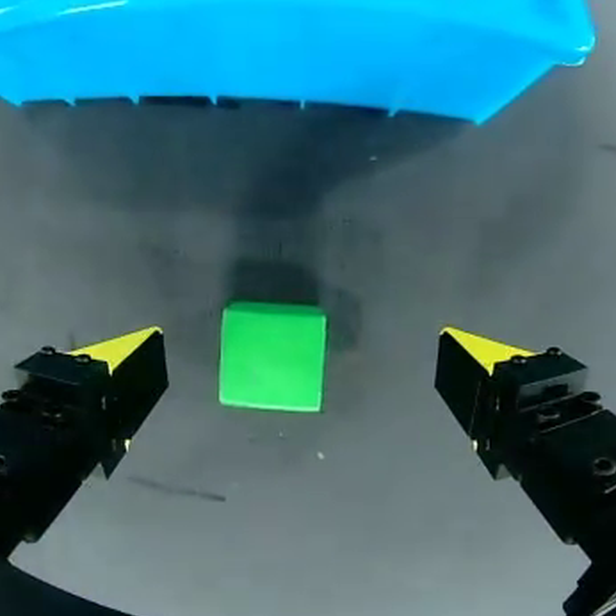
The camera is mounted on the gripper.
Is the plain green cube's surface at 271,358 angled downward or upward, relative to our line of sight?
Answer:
down
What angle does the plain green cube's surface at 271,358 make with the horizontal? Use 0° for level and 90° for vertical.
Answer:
4 deg
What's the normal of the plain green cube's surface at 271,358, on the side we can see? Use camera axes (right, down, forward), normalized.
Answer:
x=0.07, y=0.08, z=-0.99
